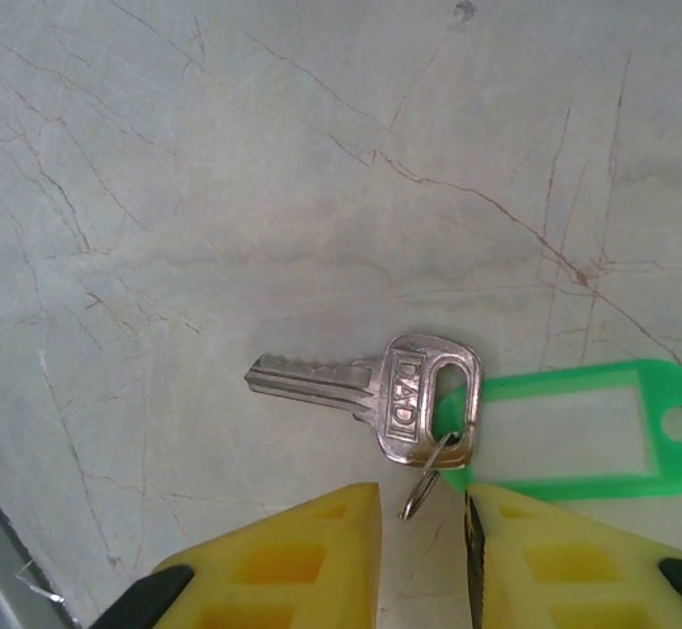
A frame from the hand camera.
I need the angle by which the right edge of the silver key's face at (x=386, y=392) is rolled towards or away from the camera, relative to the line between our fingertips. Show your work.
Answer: Normal (right, down, forward): [-0.53, -0.11, -0.84]
Line between the fingertips: [0.99, -0.01, -0.15]
Result: 23 degrees towards the camera
